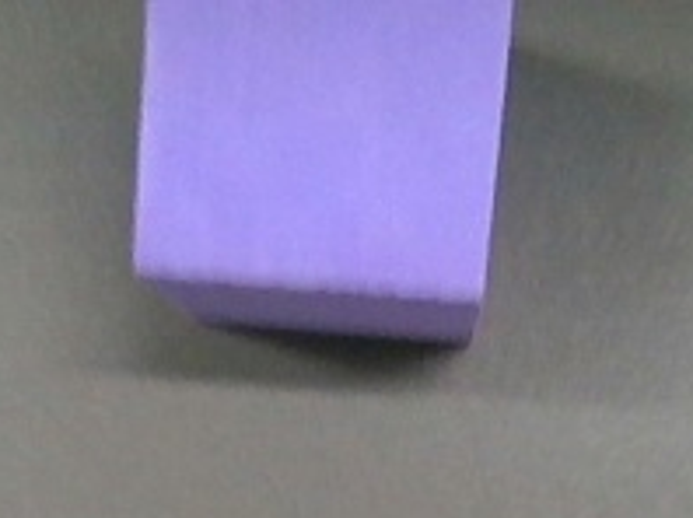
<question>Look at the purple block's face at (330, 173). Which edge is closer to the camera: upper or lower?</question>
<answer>lower</answer>
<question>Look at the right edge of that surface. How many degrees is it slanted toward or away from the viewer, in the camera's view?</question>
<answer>toward by 4°</answer>
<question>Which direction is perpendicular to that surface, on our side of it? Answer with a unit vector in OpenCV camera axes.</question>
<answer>x=-0.07, y=-0.11, z=-0.99</answer>
